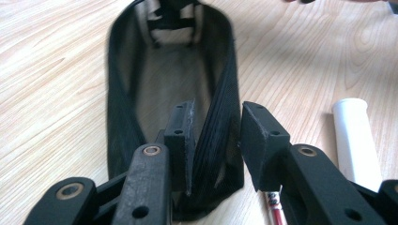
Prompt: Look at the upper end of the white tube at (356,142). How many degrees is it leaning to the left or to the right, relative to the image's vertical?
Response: left by 9°

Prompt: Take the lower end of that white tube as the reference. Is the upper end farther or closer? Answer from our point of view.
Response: farther

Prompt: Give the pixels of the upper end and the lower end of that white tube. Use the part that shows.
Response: (349,98) and (363,190)

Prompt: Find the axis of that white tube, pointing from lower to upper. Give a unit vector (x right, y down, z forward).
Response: [0.24, -0.84, 0.49]

